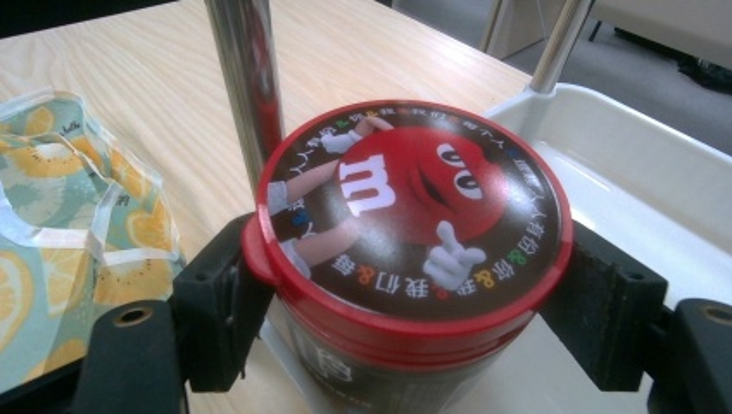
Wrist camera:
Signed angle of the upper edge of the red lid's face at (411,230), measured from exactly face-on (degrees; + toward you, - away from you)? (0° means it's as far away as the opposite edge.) -34
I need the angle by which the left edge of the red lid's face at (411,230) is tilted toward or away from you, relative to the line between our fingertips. Toward me by 3°.
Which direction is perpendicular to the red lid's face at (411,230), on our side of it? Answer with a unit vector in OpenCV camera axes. x=0.06, y=-0.61, z=-0.79
